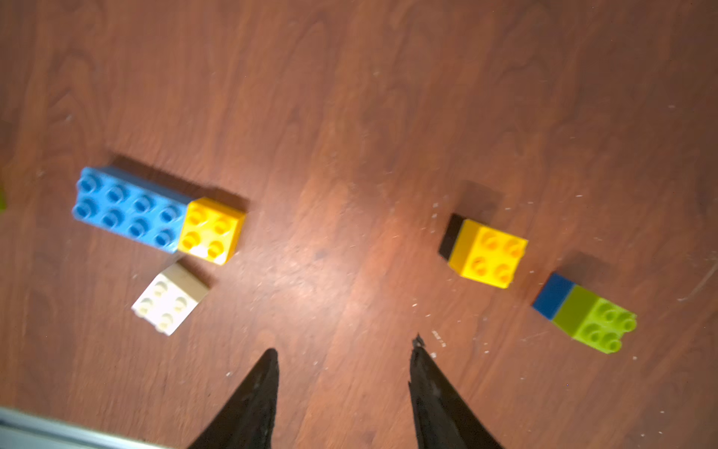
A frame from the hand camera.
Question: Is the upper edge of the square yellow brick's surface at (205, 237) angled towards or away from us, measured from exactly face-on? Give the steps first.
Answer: Normal (right, down, forward): [0.15, 0.20, -0.97]
Result: Towards

